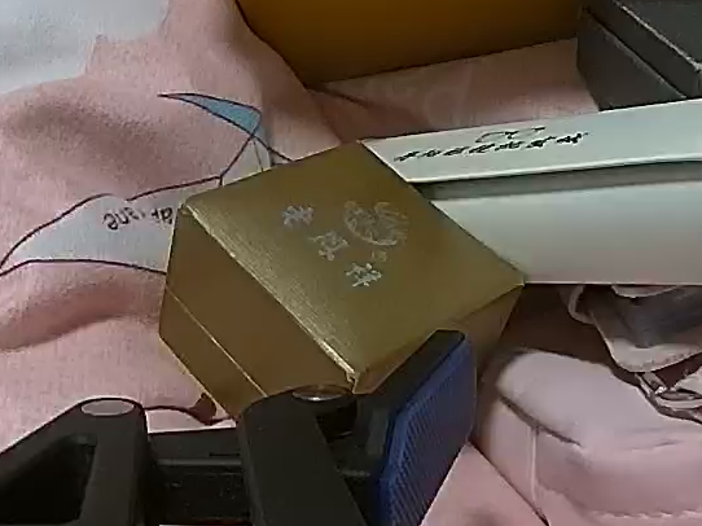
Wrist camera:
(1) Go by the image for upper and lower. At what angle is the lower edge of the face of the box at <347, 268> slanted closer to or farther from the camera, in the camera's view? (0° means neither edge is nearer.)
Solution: Closer by 43 degrees.
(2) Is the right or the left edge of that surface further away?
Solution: Right.
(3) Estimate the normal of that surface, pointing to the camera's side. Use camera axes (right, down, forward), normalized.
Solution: x=0.20, y=-0.68, z=-0.71
